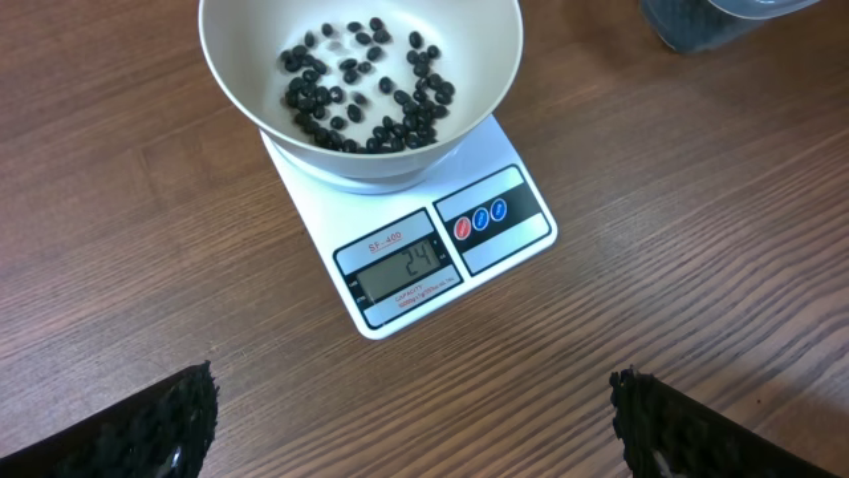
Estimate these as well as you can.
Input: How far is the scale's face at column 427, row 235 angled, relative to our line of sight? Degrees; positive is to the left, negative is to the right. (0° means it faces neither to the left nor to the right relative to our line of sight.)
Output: -10
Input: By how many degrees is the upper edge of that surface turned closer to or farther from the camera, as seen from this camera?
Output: 11° farther.
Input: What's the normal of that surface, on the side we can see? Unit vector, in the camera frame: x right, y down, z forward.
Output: (0.16, -0.18, -0.97)
